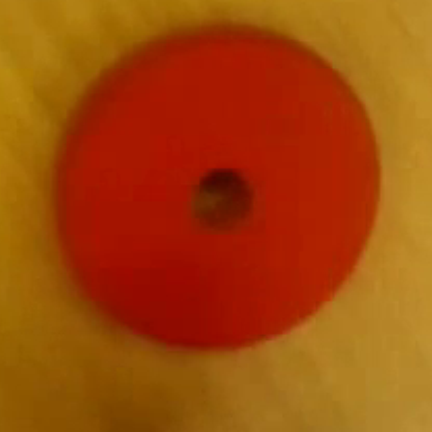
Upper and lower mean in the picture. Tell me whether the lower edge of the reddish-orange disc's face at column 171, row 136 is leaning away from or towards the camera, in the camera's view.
away from the camera
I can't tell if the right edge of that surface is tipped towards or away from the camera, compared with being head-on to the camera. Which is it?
away from the camera
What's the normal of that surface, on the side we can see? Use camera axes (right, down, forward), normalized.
[0.20, 0.28, -0.94]
